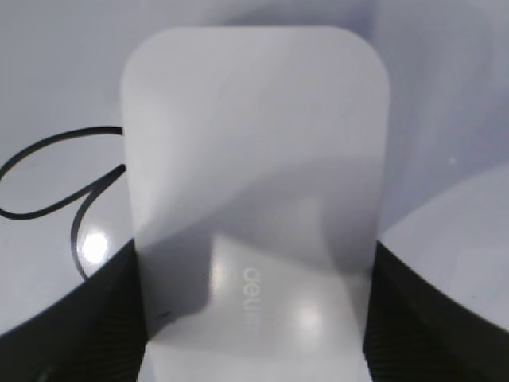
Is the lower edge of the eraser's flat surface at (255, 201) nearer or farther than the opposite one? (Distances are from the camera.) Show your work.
Normal (right, down, forward): x=-0.02, y=0.32, z=-0.95
Result: farther
